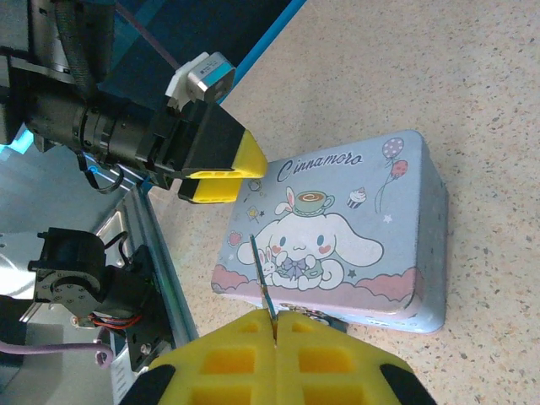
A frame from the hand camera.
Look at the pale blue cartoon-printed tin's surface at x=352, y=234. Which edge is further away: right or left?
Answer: Left
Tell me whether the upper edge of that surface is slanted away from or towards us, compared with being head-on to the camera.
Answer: Away
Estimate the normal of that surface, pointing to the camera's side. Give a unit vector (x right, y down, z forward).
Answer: (-0.62, -0.45, -0.64)
